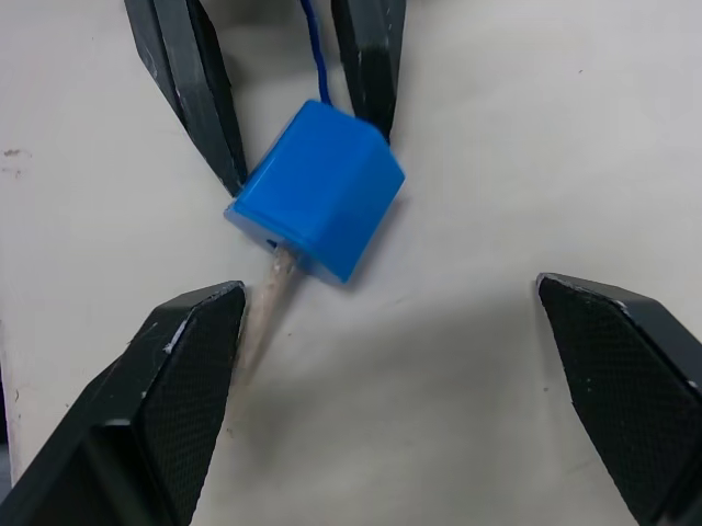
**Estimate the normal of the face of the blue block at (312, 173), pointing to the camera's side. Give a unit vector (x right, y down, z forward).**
x=-0.03, y=-0.33, z=-0.94

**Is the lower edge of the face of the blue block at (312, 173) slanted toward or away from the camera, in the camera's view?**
Toward the camera.

